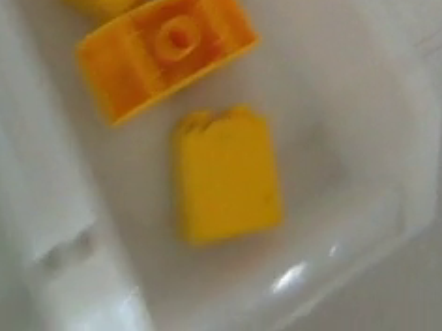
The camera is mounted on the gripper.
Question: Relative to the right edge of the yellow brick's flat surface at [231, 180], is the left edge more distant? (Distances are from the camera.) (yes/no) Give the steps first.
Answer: Normal (right, down, forward): x=0.21, y=-0.04, z=-0.98
Result: No

